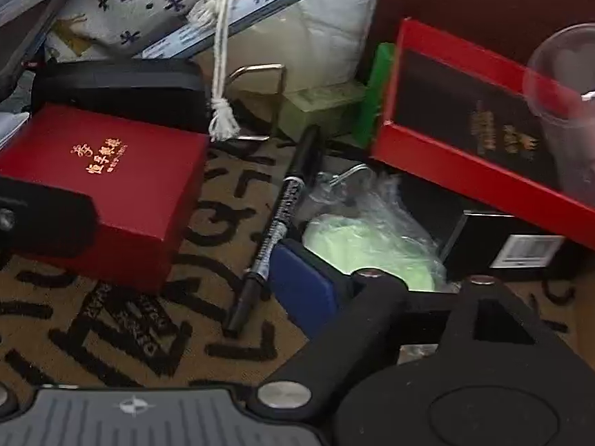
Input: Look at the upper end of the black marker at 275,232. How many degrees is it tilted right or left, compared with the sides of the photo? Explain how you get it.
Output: Ends: upper 319,126; lower 226,335
Result: right by 24°
